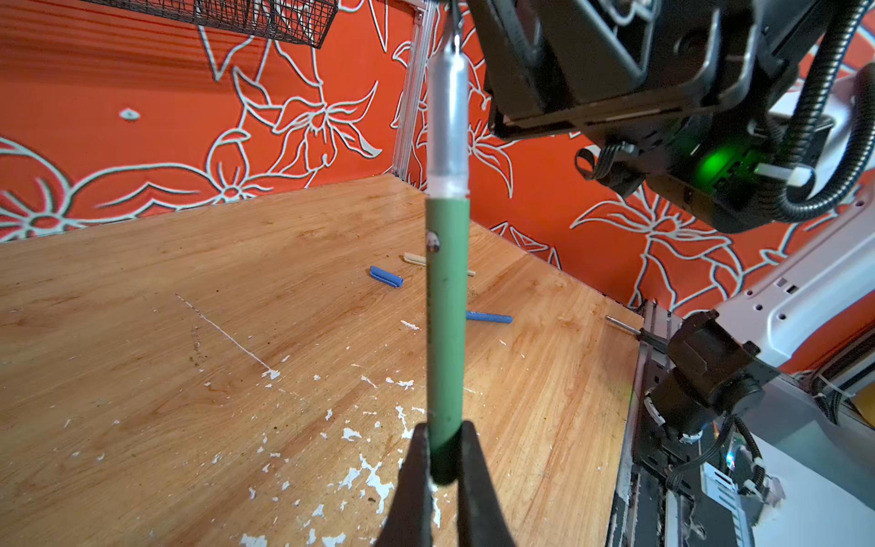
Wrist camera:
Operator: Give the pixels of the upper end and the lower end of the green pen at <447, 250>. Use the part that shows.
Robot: <451, 2> and <445, 484>
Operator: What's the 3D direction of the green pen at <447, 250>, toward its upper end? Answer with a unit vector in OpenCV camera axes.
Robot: (0.01, -0.99, -0.17)
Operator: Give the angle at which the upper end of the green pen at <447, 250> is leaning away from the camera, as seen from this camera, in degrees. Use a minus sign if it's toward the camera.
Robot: -9
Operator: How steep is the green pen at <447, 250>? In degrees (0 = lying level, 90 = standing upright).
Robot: 62 degrees.
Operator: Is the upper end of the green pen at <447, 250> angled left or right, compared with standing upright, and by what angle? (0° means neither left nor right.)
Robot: 17 degrees left.
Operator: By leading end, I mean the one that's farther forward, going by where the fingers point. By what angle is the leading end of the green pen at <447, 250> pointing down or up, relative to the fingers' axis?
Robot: 71 degrees up.
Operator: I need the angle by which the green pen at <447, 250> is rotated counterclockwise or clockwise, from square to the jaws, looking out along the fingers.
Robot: 1 degree clockwise.
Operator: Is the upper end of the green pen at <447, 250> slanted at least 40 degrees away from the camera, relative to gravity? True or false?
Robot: False.
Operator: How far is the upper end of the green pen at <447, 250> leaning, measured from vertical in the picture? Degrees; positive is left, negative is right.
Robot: -1
